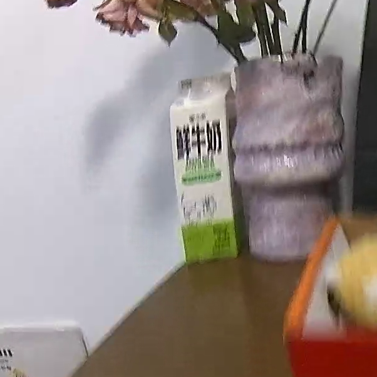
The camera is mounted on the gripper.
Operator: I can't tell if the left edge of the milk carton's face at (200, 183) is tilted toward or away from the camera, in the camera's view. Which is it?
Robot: Away
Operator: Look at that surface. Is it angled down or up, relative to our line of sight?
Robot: Down
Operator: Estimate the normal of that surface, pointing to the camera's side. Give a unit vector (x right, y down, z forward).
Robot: x=-0.29, y=0.19, z=-0.94
